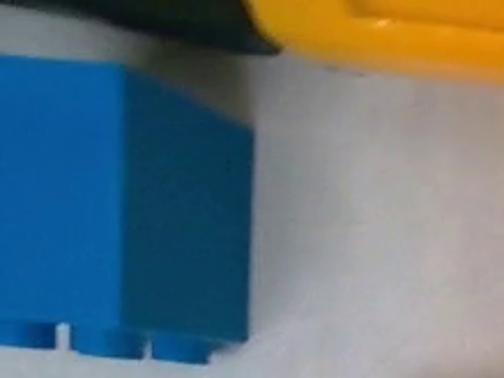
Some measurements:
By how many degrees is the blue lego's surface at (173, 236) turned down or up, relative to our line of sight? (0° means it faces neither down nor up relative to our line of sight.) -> 2 degrees down
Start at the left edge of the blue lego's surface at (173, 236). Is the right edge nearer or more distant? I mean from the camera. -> more distant
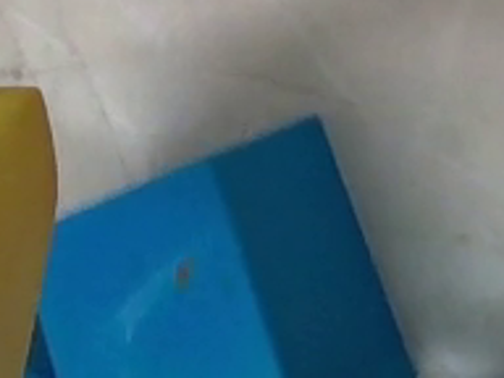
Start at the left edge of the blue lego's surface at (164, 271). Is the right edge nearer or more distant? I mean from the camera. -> nearer
